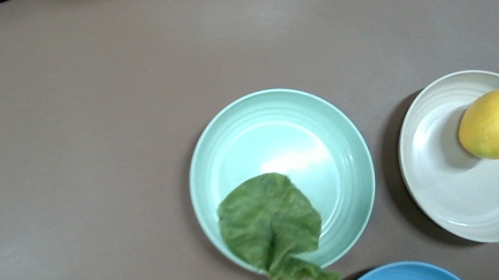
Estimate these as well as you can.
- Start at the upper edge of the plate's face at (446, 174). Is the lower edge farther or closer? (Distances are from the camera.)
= closer
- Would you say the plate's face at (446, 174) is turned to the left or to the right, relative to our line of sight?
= to the right
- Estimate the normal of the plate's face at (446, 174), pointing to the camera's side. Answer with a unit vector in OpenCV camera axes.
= x=0.19, y=-0.25, z=-0.95
